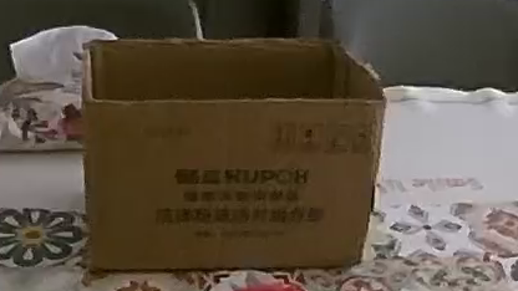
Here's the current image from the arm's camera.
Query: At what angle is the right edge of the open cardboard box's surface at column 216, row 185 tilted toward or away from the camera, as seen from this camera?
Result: 7 deg away.
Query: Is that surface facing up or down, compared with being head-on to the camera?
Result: Down.
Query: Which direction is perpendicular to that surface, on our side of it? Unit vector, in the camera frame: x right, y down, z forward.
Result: (0.16, 0.46, -0.88)
